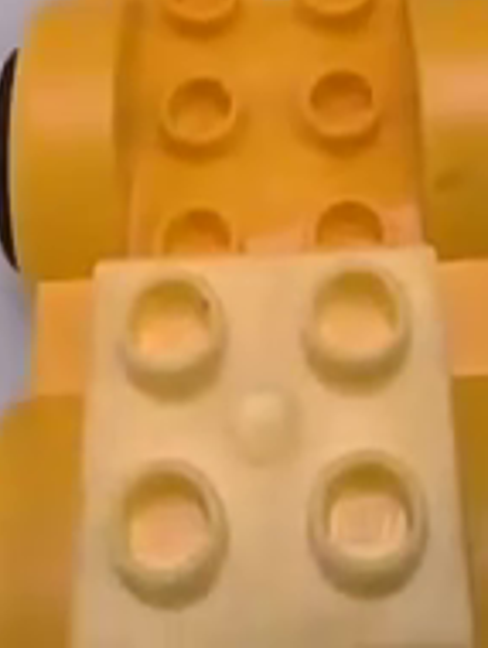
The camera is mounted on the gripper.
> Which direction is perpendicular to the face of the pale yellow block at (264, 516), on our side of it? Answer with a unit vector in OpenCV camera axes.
(-0.10, -0.33, -0.94)
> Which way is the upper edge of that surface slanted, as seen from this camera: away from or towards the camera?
Away.
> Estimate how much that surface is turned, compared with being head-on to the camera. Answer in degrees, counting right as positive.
-5
